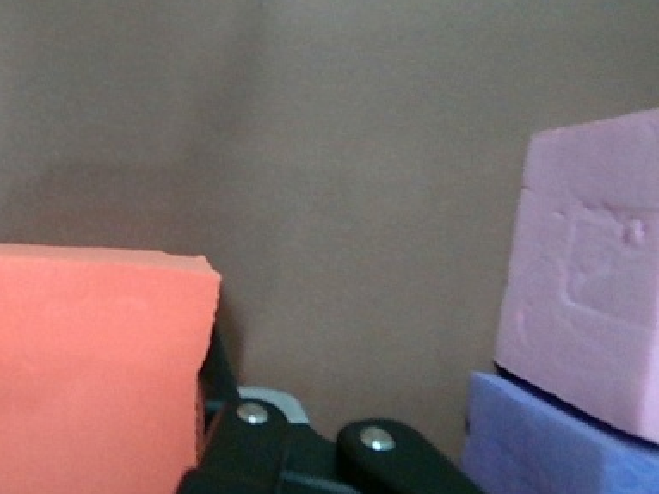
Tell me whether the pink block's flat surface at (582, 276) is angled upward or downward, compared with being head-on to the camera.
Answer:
upward
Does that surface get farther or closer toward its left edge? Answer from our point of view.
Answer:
farther
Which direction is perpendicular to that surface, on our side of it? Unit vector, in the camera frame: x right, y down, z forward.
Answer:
(-0.96, -0.19, -0.22)
